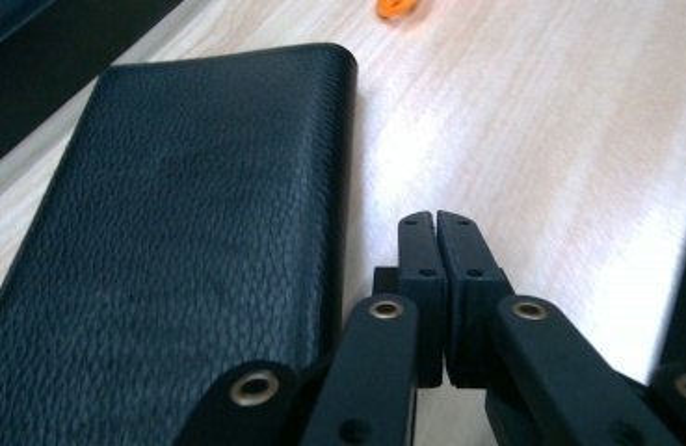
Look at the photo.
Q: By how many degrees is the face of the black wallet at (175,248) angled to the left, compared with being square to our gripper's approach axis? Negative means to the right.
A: 6
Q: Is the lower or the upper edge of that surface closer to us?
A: the lower edge
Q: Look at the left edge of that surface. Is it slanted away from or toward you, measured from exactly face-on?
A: away from me
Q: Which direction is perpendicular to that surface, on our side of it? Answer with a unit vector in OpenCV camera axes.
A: (-0.19, -0.44, -0.88)
